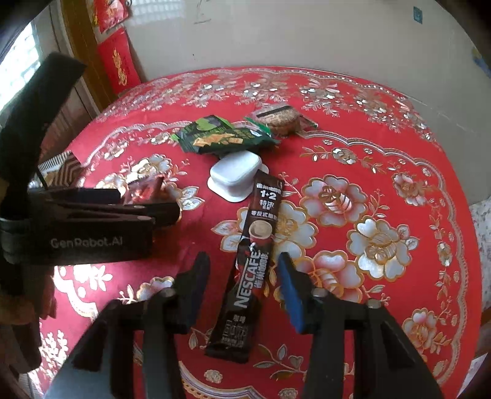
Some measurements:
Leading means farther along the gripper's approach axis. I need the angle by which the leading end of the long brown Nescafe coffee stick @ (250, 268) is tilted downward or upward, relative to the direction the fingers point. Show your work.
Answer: Ends: upper (271, 172); lower (227, 361)
Axis, lower to upper (right, down, forward): x=0.22, y=-0.81, z=0.55
Fingers: x=-0.01, y=-0.22, z=0.98
Result: upward by 44°
